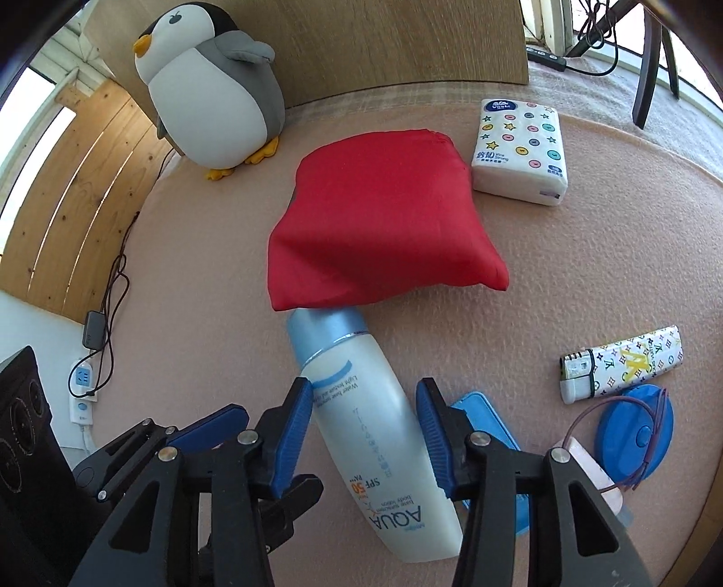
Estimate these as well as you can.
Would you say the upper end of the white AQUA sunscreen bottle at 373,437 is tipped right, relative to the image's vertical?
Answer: no
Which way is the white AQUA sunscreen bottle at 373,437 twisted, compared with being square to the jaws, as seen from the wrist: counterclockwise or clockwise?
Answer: counterclockwise
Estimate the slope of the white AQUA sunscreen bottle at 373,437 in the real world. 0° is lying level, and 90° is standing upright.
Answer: 4 deg
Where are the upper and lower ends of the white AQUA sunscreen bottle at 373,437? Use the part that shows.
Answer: 313,302 and 438,565
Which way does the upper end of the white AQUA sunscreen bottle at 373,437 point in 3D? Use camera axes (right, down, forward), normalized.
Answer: x=-0.41, y=-0.82, z=0.40
